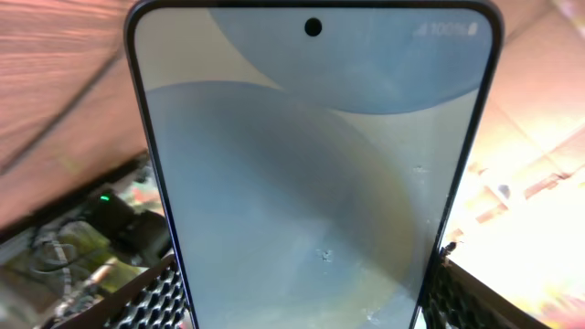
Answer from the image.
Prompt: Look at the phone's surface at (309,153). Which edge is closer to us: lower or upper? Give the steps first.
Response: Normal (right, down, forward): [-0.03, 0.43, -0.90]
Result: the upper edge

